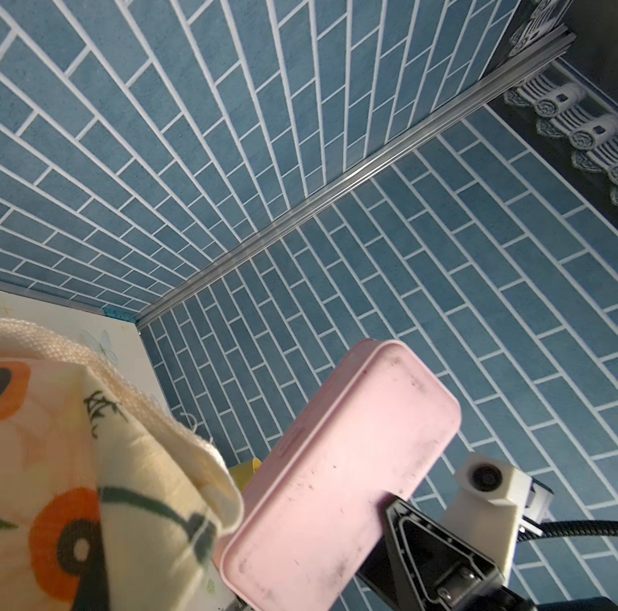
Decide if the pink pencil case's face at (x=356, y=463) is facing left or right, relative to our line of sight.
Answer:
Right.
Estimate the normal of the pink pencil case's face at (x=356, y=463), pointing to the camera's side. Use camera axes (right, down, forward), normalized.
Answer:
x=0.63, y=-0.01, z=-0.78
